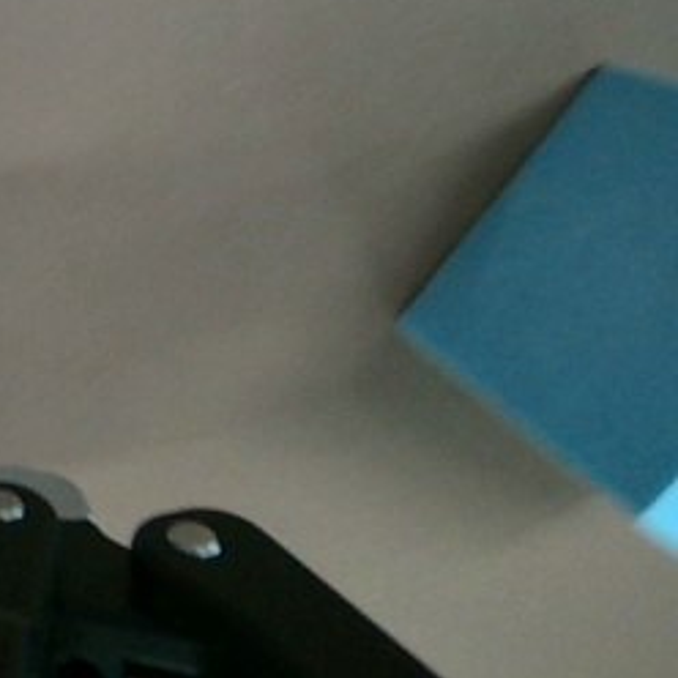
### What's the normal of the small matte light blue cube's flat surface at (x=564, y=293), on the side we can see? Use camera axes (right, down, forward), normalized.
x=-0.68, y=-0.44, z=-0.59

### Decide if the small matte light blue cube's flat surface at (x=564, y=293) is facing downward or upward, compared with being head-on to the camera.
Up

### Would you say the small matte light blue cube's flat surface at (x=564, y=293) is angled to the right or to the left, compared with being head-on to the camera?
Left

